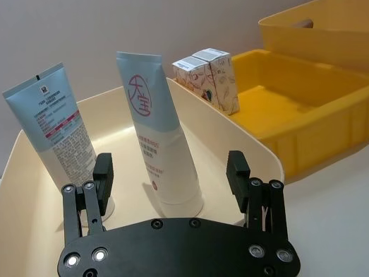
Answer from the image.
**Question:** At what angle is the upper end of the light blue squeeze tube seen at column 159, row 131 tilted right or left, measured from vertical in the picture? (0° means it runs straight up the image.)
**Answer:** left by 17°

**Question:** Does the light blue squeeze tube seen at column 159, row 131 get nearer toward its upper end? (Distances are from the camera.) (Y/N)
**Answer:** Y

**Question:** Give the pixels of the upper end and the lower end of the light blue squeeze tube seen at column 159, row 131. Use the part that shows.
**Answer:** column 134, row 47 and column 185, row 218

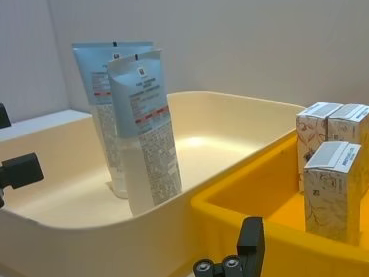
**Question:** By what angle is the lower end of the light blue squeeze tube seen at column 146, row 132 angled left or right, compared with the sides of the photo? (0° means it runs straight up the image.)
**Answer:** right by 7°

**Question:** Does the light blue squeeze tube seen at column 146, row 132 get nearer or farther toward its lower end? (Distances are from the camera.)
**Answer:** farther

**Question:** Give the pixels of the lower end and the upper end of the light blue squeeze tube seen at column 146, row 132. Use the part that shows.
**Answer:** column 156, row 211 and column 136, row 50

